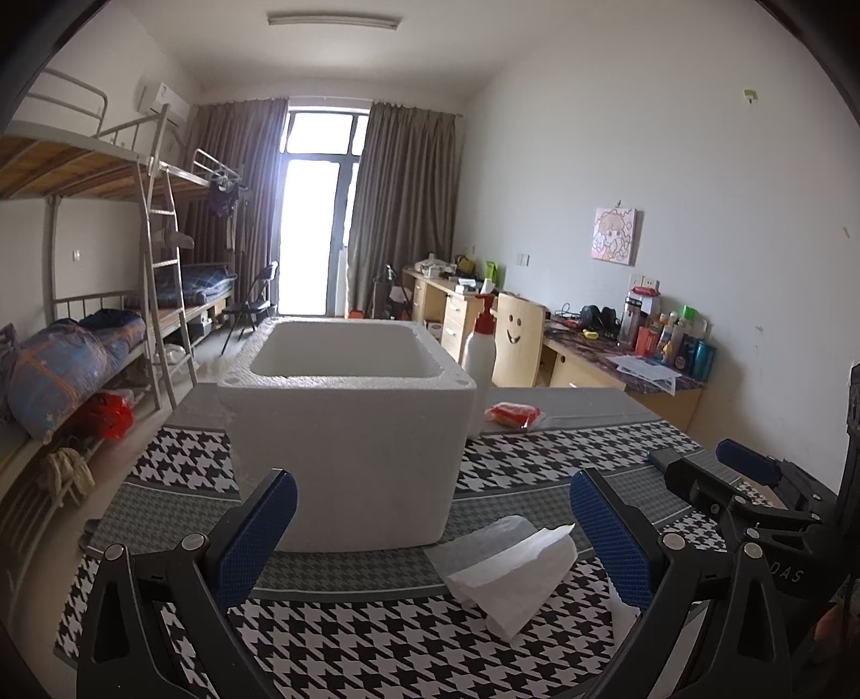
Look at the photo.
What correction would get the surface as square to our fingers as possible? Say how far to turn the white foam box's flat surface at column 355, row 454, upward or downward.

Turn it 9 degrees upward.

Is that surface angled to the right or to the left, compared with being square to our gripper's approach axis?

To the right.

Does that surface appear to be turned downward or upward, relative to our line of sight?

Downward.

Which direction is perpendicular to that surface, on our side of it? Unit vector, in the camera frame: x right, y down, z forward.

(0.26, 0.33, -0.91)

